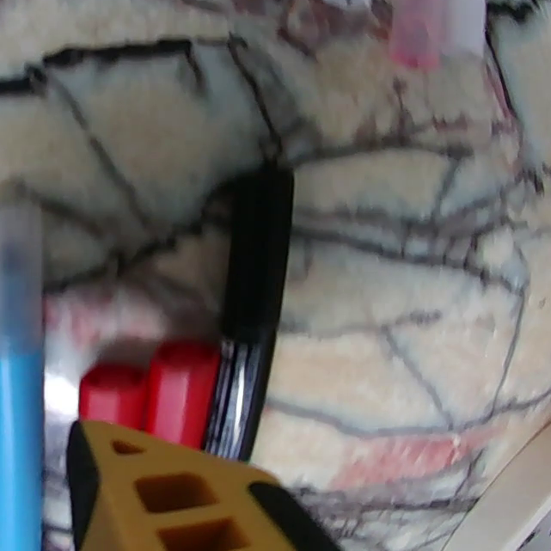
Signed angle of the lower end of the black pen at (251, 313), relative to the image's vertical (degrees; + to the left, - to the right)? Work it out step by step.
Ends: lower (223, 459); upper (264, 163)
Result: 8
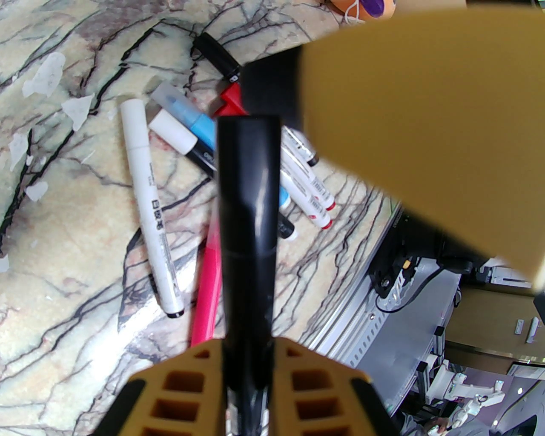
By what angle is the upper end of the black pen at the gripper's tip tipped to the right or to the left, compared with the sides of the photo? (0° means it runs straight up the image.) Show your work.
Ends: upper (247, 115); lower (249, 435)
Result: 0 degrees
